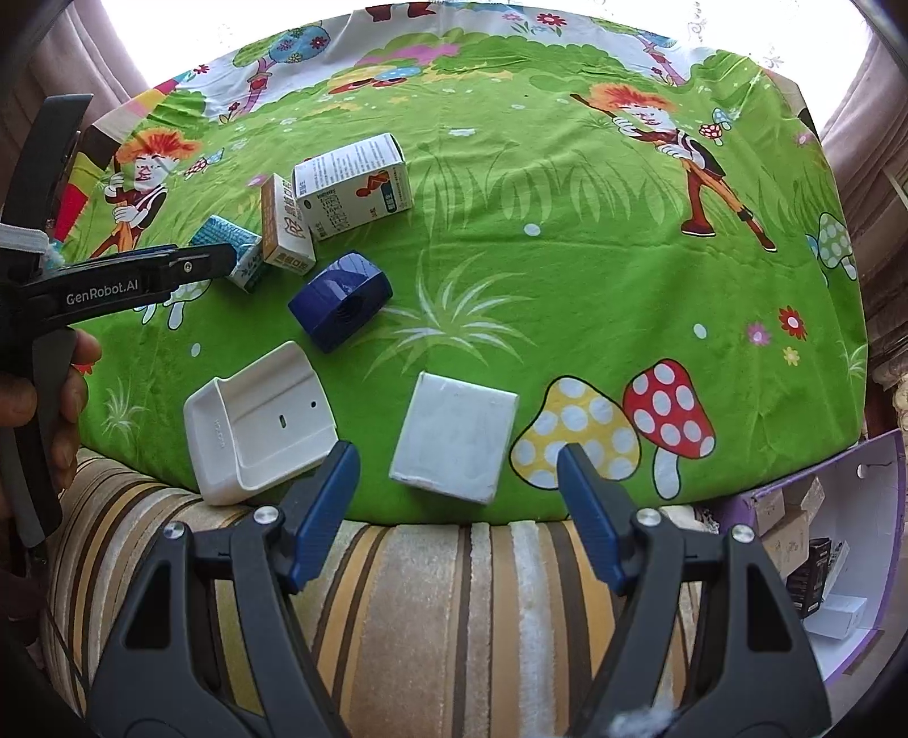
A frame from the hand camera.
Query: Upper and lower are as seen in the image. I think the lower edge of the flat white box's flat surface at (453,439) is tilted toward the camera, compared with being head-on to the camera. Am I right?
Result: Yes.
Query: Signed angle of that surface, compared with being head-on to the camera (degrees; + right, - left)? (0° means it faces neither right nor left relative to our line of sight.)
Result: -3
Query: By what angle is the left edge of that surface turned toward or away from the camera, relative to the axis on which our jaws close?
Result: 2° away.
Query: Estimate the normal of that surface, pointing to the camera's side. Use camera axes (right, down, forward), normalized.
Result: (-0.05, -0.35, -0.93)
